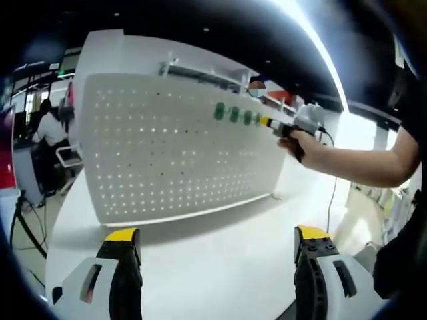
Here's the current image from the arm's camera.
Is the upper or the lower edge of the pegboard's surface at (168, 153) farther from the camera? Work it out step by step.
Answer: Normal (right, down, forward): x=0.51, y=0.35, z=-0.79
Result: The lower edge
